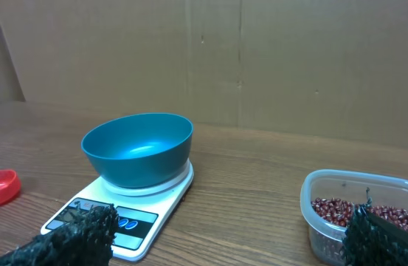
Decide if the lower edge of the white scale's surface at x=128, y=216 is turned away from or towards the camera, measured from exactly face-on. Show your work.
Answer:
Normal (right, down, forward): (-0.08, -0.86, -0.51)
Result: towards
